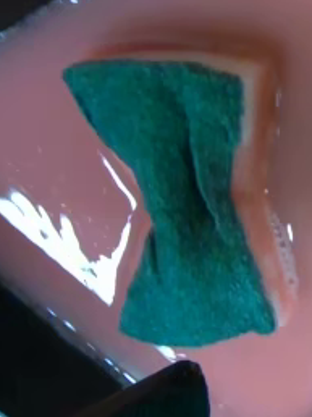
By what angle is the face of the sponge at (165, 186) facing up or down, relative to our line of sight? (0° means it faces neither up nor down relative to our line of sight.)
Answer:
Down by 18 degrees.
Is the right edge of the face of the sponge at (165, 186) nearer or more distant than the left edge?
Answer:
Nearer.
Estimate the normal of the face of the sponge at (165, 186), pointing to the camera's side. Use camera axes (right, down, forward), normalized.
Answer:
(-0.41, 0.32, -0.85)
